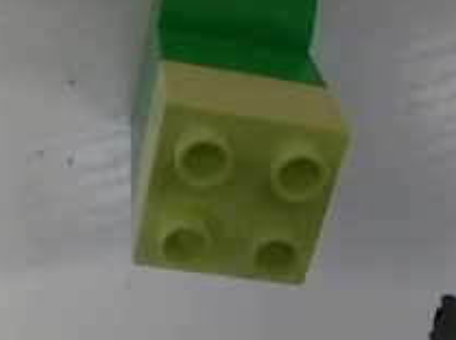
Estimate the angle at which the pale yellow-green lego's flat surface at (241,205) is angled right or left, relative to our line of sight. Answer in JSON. {"direction": "right", "degrees": 6}
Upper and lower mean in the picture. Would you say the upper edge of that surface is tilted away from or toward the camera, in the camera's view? Toward
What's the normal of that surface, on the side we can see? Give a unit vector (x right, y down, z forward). x=0.08, y=0.43, z=-0.90
